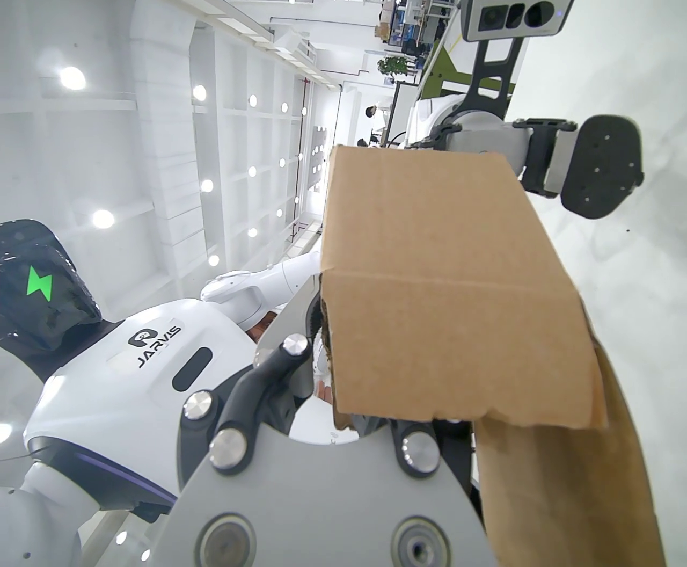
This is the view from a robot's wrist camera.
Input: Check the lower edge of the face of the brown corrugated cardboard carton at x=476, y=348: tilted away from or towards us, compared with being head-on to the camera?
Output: towards
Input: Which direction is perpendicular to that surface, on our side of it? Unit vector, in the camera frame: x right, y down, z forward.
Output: x=0.01, y=-0.37, z=-0.93
